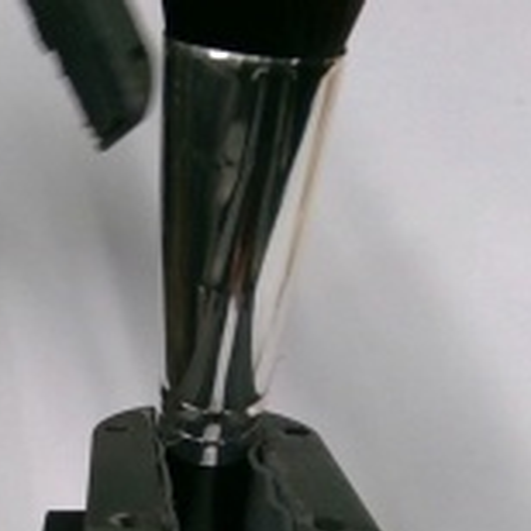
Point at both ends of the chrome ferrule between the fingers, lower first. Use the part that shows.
(x=205, y=464) and (x=255, y=48)
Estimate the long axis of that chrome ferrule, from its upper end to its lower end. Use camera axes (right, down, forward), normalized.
[-0.12, 0.87, 0.48]
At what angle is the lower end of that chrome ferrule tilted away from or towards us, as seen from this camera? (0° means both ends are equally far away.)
31 degrees away from us.
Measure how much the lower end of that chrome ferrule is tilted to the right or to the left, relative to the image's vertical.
7 degrees to the left.
